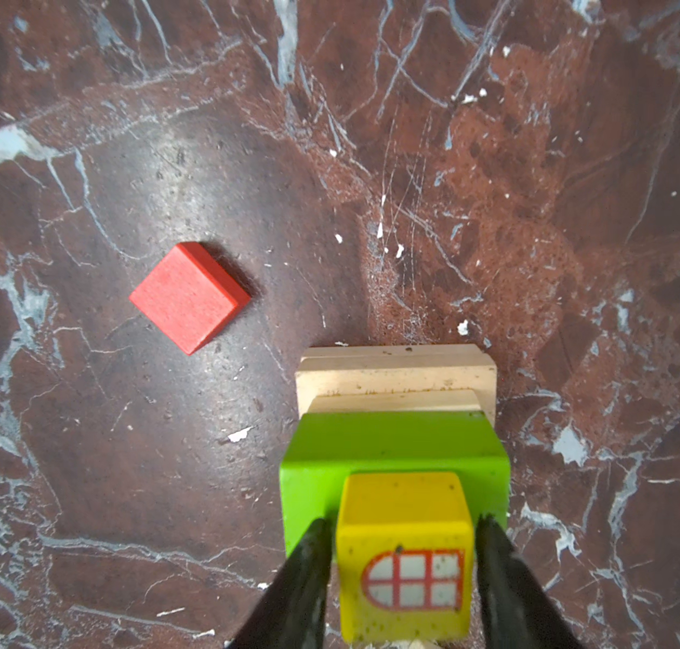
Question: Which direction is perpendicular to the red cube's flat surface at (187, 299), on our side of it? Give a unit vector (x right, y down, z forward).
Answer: (-0.13, 0.23, -0.96)

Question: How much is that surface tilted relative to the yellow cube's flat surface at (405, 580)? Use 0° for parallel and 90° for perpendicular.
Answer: 1°.

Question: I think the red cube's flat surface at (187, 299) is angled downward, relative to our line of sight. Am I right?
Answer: Yes.

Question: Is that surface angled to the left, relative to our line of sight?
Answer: Yes.

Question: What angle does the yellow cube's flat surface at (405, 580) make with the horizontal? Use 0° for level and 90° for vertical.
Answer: 1°.

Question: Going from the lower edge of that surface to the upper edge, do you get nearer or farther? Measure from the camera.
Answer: Nearer.

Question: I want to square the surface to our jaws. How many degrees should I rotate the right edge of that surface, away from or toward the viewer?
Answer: Turn it toward the viewer by 1°.

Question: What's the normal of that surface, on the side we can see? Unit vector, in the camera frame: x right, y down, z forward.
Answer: (-0.14, 0.22, -0.97)

